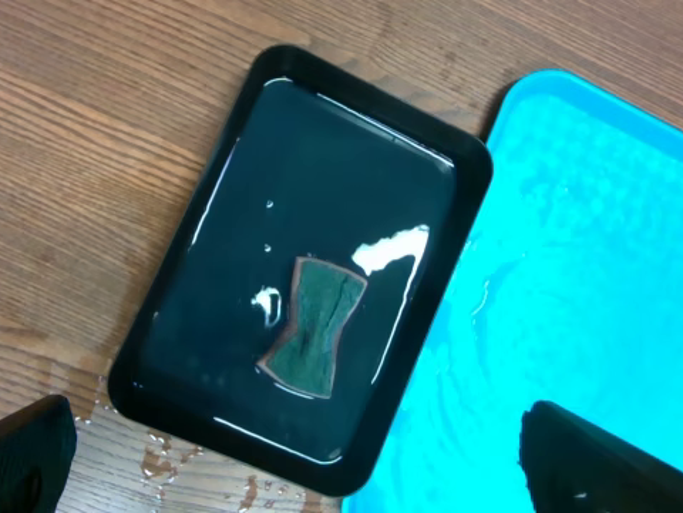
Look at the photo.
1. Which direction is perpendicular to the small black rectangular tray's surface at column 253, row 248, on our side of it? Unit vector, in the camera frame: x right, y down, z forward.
x=0.22, y=-0.02, z=-0.97
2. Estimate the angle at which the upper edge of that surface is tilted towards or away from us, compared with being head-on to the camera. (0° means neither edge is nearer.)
2 degrees away.
